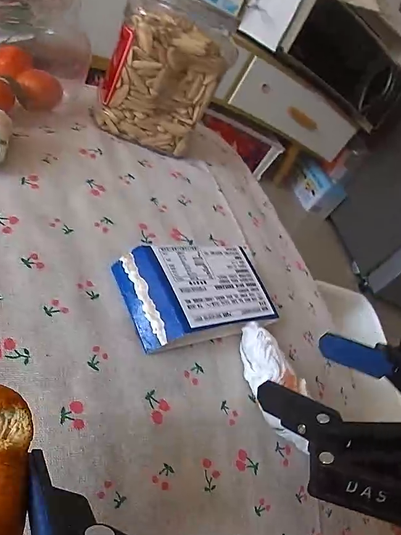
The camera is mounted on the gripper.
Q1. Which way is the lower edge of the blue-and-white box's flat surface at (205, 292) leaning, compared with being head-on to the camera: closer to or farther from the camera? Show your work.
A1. Normal (right, down, forward): (0.54, -0.59, -0.60)
Result: Closer

